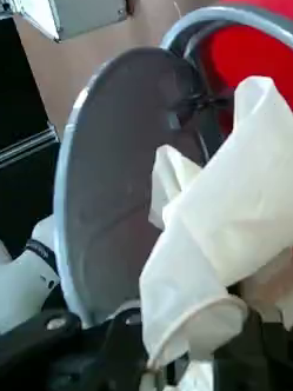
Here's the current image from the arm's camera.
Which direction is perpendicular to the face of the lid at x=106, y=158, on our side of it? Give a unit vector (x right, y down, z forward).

x=0.89, y=0.02, z=-0.46

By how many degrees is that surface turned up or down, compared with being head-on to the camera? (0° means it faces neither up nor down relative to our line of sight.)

0 degrees

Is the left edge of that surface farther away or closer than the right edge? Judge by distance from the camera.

Closer

